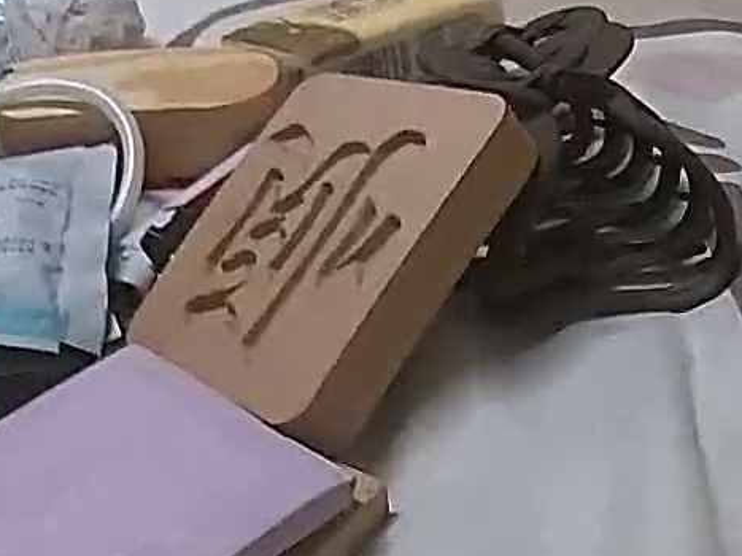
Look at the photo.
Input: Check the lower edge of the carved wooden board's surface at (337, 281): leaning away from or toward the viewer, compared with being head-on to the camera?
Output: Toward.
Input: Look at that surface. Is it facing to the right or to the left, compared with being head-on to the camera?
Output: Left.
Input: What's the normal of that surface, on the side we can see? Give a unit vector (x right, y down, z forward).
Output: (-0.51, -0.54, -0.67)
